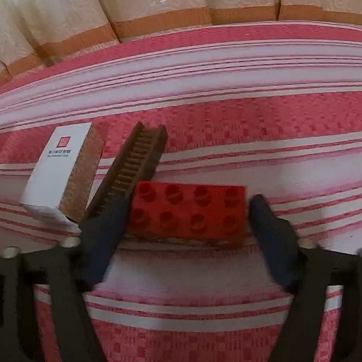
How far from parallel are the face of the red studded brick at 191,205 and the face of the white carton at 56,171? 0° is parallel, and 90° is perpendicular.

4°.

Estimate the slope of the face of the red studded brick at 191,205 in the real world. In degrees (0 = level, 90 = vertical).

4°.

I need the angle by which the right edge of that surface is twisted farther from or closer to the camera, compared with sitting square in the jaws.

Closer by 6°.

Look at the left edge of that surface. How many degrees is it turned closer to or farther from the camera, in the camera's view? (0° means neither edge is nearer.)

Farther by 6°.

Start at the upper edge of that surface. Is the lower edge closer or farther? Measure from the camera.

Closer.

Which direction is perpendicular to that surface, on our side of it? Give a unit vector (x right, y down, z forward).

[-0.13, -0.46, -0.88]

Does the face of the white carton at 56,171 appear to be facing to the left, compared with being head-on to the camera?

Yes.

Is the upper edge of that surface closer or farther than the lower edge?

Farther.

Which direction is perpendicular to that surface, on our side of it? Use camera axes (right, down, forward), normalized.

[-0.17, -0.50, -0.85]

